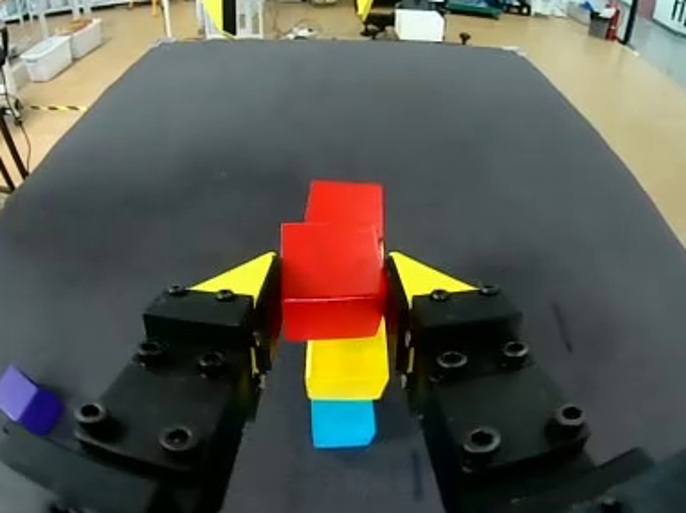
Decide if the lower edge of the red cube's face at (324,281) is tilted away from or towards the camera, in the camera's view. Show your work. Normal (right, down, forward): [-0.01, -0.60, -0.80]
Result: Towards the camera
